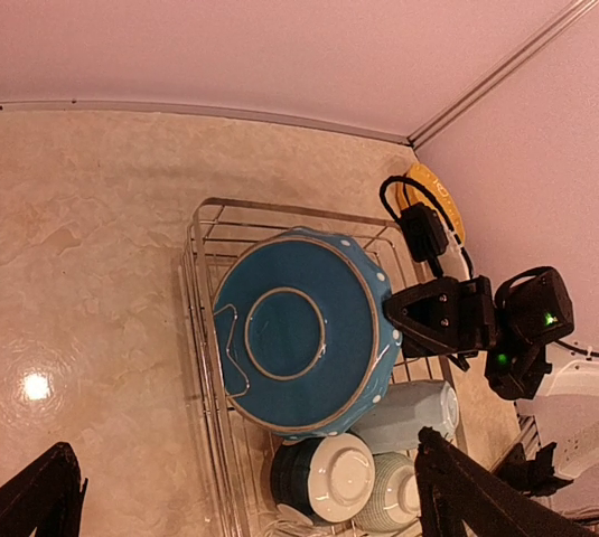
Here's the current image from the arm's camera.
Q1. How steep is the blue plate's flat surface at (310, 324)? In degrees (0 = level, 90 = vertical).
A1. 67 deg

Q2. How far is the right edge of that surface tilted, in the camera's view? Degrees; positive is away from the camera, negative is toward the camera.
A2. -28

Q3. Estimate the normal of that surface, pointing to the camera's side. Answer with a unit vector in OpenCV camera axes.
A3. [-0.49, -0.11, -0.86]

